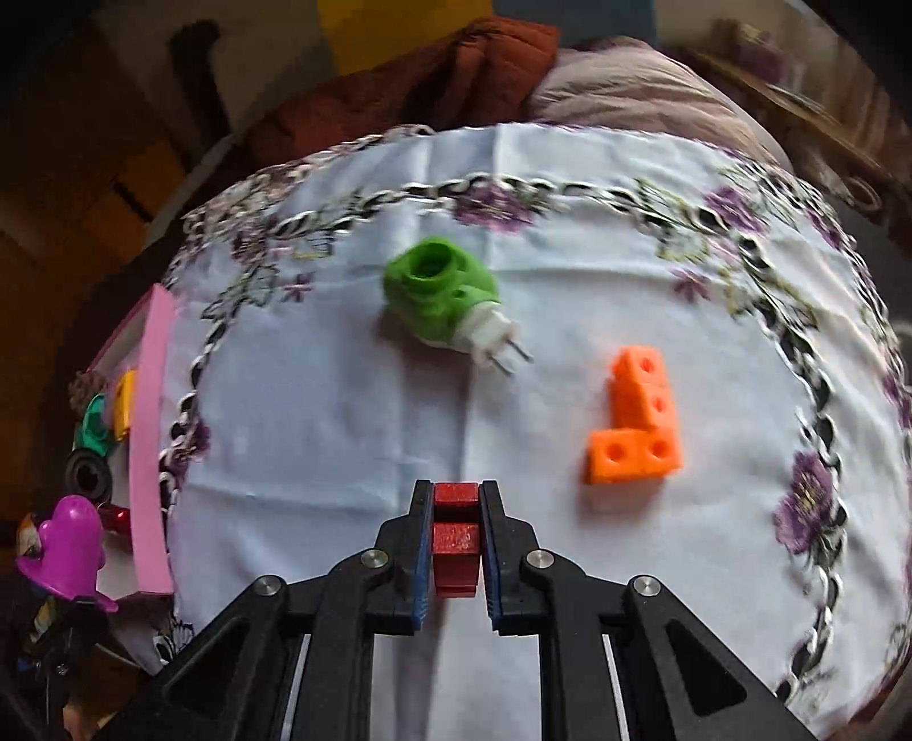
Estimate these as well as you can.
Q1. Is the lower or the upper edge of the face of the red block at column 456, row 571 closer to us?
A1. Upper.

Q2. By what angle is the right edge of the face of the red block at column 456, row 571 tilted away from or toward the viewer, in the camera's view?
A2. Toward by 4°.

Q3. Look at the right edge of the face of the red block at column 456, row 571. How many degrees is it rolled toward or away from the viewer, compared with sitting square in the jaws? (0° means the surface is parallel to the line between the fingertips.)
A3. Toward by 2°.

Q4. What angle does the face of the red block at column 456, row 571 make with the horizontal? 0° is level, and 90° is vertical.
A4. 56°.

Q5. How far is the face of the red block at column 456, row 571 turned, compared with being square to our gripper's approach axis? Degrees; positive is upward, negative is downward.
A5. -19

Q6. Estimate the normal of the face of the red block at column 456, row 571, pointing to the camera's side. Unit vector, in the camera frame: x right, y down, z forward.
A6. [-0.03, 0.48, -0.87]

